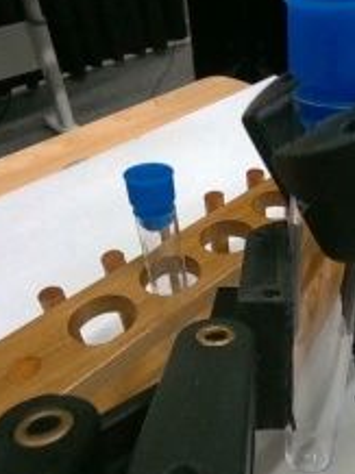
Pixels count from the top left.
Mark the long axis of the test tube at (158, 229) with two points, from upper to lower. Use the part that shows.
(147, 163) and (169, 294)

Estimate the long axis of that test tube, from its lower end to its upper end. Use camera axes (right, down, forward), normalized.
[-0.11, -0.81, -0.57]

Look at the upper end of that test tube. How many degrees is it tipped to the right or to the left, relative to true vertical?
1 degree to the right

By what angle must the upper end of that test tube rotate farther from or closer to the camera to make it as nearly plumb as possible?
turn it 3 degrees closer to the camera

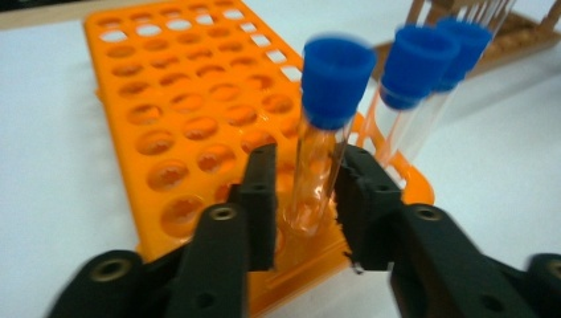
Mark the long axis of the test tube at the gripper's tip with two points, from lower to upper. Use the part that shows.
(303, 235) and (343, 37)

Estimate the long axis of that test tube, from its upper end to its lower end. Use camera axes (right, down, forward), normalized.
[-0.03, 0.66, 0.75]

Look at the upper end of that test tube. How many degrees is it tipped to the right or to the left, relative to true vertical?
2 degrees to the left

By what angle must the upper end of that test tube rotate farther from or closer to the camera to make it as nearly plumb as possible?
turn it 1 degree closer to the camera

